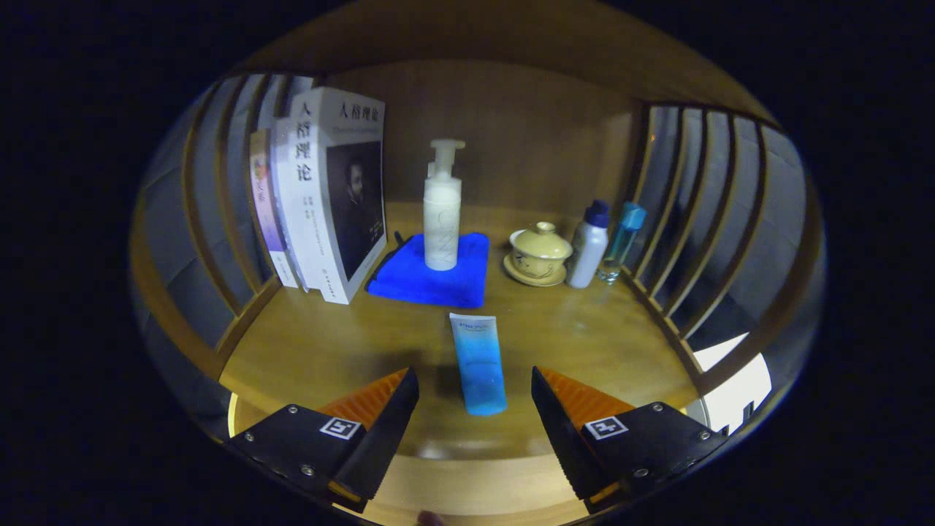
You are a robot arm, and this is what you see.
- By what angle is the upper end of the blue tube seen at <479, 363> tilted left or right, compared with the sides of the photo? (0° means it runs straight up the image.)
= 11 degrees left
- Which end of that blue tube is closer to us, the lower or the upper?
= Lower
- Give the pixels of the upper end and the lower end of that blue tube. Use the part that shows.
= <468, 310> and <489, 415>
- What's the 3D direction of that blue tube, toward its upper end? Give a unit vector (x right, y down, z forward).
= x=-0.12, y=-0.61, z=0.78
